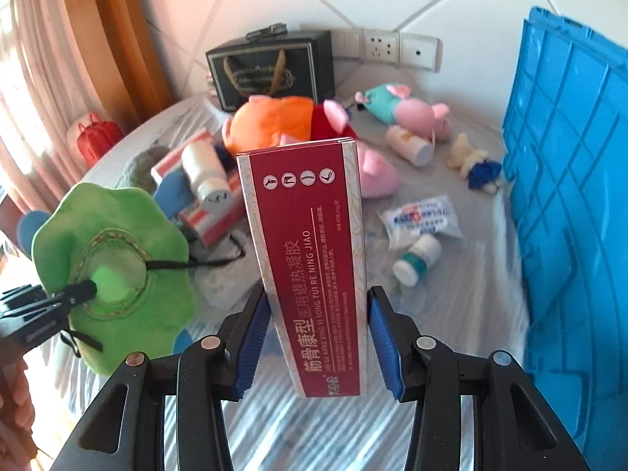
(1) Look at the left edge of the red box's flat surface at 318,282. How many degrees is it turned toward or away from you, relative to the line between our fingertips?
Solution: 0°
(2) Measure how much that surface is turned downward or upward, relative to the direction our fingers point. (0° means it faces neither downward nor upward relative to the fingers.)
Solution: 0°
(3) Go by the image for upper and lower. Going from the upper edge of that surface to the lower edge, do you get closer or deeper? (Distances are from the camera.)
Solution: deeper
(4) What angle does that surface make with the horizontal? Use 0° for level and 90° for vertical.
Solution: 53°
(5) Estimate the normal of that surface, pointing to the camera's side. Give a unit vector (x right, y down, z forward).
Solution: x=-0.01, y=0.30, z=-0.95
